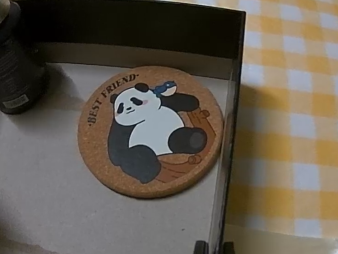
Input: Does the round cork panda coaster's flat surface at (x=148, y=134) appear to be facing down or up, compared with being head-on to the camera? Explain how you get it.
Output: Normal (right, down, forward): [-0.07, -0.46, -0.88]
Result: Up
